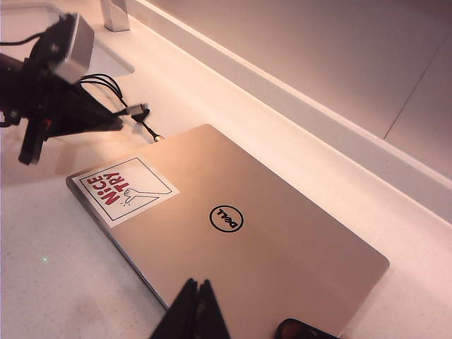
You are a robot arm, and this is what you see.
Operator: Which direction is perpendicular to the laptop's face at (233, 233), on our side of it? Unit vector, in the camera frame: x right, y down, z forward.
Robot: x=0.17, y=-0.73, z=-0.66
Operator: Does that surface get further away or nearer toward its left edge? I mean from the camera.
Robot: nearer
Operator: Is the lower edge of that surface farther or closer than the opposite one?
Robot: closer
